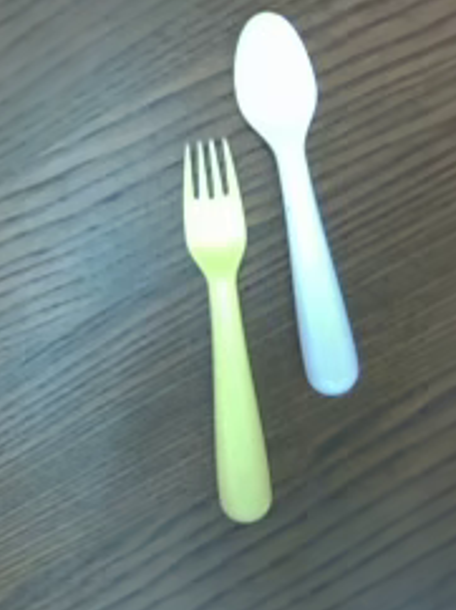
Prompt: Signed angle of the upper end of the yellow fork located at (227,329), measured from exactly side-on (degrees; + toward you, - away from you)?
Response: 3

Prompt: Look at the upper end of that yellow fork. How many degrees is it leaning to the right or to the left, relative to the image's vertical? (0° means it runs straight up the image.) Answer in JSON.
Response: {"direction": "left", "degrees": 6}

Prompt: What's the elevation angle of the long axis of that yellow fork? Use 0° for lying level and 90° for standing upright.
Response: 0°

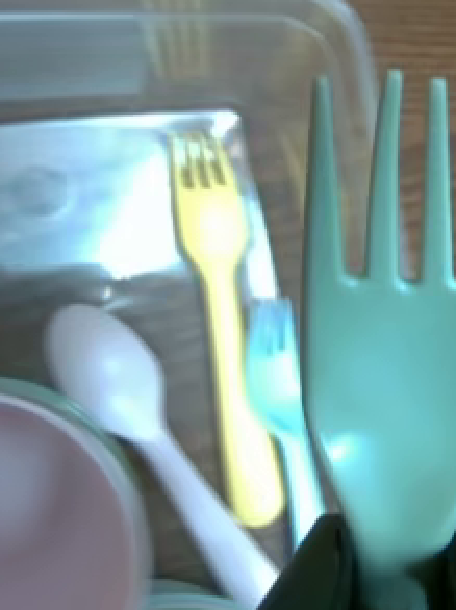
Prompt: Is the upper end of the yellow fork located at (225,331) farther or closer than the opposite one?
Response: closer

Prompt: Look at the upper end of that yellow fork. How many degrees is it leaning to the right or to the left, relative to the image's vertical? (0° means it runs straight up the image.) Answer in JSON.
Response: {"direction": "left", "degrees": 8}

